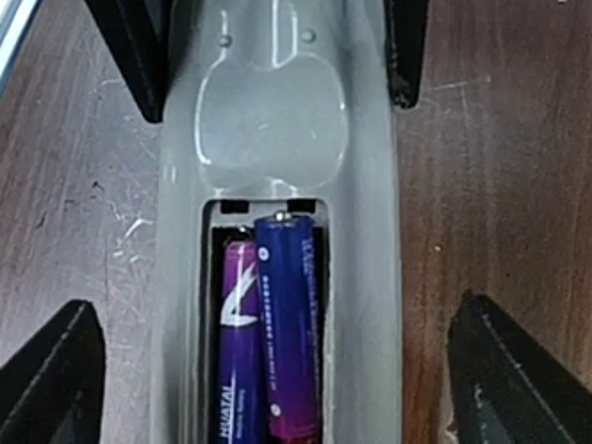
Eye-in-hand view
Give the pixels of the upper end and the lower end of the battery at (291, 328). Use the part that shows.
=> (285, 214) and (296, 441)
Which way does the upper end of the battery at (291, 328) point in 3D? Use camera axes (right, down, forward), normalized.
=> [-0.05, -1.00, 0.01]
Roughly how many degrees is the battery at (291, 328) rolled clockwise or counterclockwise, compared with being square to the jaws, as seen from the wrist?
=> counterclockwise by 2 degrees
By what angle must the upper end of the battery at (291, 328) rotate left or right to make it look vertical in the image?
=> turn it right by 3 degrees
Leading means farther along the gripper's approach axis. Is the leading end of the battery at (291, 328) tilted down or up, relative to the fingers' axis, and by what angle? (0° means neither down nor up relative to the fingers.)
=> up by 46 degrees
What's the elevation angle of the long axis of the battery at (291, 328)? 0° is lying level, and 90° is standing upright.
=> 15 degrees
